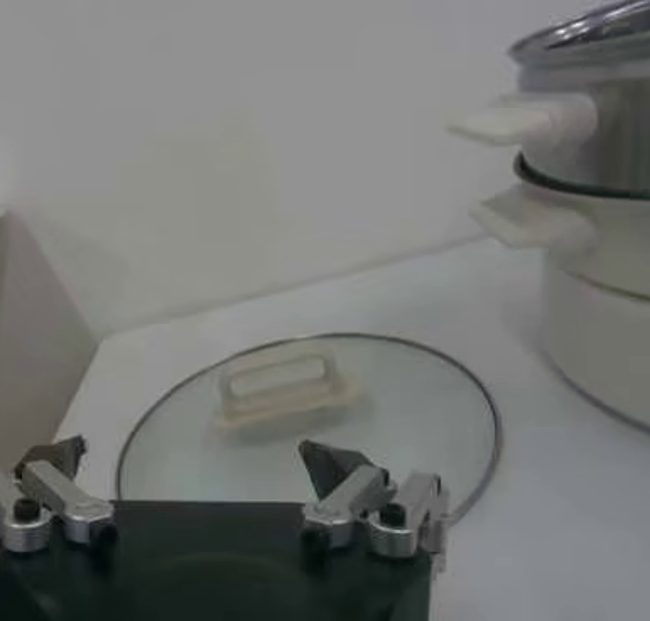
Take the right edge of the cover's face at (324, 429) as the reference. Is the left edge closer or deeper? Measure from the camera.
deeper
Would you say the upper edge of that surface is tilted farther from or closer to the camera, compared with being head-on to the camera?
farther from the camera
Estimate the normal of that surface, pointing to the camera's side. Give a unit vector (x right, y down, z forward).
x=-0.18, y=-0.88, z=-0.43
